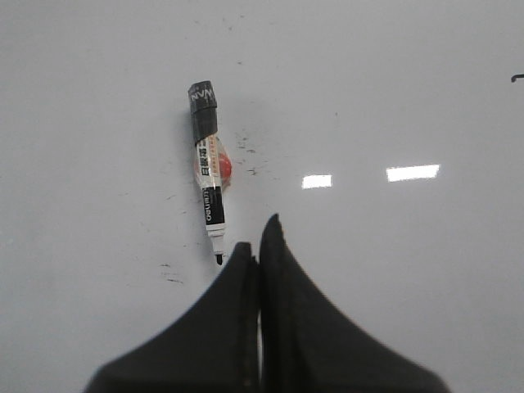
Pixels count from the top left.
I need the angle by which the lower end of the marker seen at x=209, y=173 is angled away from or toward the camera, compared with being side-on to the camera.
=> 1° away
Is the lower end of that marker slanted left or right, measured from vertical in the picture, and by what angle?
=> 6° right
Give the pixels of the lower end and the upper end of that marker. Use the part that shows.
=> x=219, y=264 and x=199, y=81
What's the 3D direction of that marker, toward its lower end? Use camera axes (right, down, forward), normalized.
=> (0.10, 0.99, 0.09)
